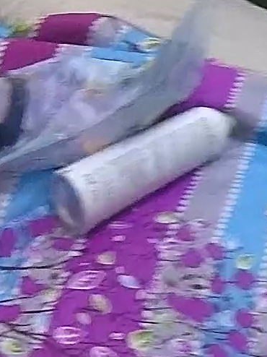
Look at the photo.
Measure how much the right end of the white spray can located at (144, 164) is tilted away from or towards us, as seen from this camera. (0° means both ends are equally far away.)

away by 38 degrees

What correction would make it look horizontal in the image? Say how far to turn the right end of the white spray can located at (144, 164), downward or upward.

turn it down by 28 degrees

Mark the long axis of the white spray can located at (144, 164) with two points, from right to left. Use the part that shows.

(235, 119) and (57, 214)

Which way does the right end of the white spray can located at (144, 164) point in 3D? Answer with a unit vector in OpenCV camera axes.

x=0.74, y=-0.37, z=0.57

